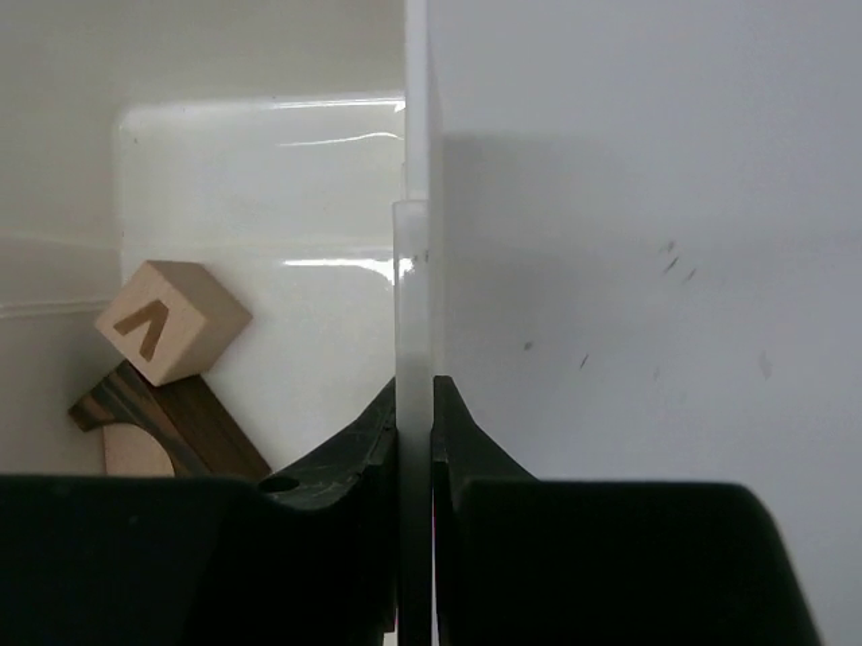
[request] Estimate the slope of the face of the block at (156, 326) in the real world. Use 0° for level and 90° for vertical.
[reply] 1°.
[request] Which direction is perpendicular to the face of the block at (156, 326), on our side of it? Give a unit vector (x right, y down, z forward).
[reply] [0.08, 0.03, -1.00]
